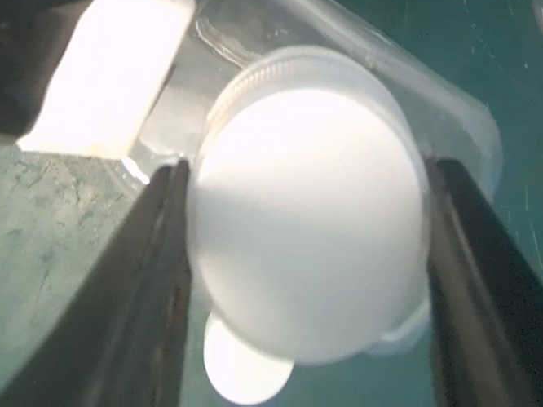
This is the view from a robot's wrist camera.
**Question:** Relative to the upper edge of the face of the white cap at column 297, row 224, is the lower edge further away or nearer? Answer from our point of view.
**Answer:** Further away.

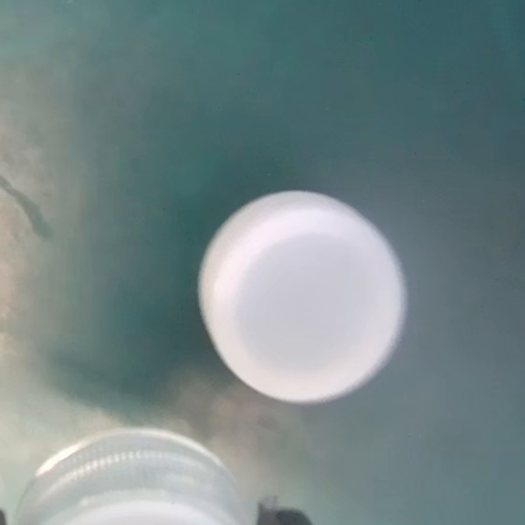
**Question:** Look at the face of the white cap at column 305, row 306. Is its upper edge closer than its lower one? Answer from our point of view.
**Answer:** Yes.

